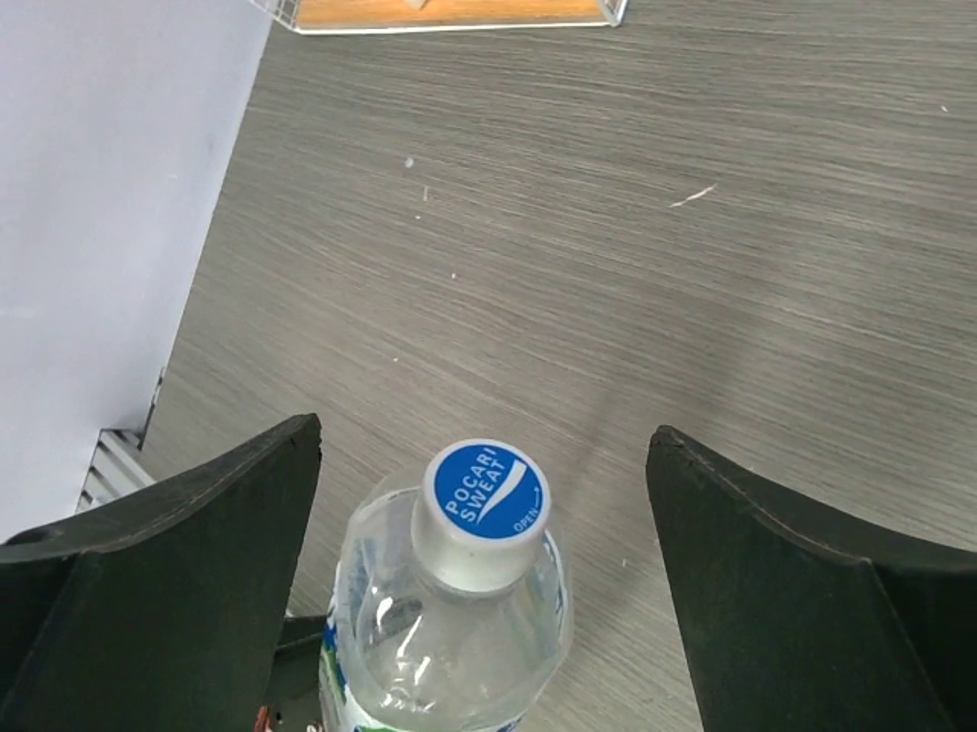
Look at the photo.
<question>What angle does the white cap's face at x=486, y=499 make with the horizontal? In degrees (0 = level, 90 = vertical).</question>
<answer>56°</answer>
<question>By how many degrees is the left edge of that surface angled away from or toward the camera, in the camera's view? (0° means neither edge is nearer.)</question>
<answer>10° toward the camera</answer>
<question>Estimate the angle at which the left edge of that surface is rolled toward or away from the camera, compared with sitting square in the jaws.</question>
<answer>9° toward the camera</answer>
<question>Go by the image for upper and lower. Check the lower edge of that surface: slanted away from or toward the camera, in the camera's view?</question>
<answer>toward the camera</answer>
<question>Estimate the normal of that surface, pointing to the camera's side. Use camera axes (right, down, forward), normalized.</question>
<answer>(0.16, -0.69, -0.70)</answer>
